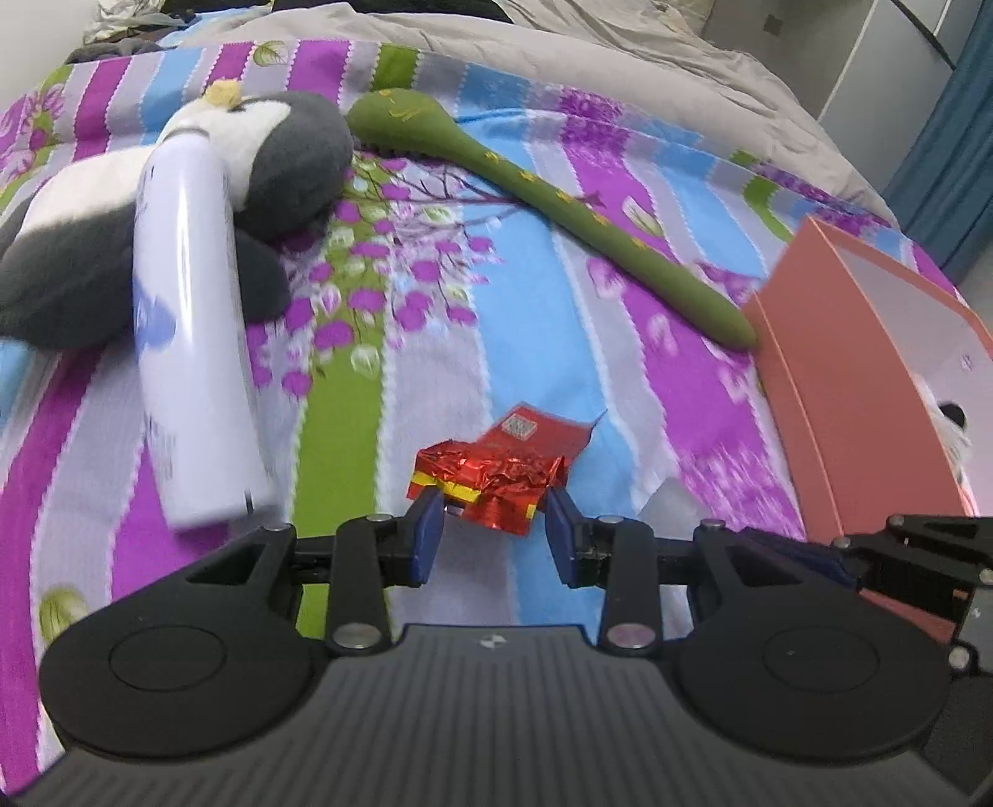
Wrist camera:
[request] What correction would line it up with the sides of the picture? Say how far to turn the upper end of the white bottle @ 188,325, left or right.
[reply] Turn it 6 degrees right.
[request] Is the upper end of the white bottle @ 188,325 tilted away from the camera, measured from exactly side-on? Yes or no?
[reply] Yes.
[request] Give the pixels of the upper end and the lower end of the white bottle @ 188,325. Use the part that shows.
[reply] 188,128 and 226,521
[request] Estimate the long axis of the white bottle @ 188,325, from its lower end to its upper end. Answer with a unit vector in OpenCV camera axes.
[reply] x=-0.29, y=-0.95, z=0.09
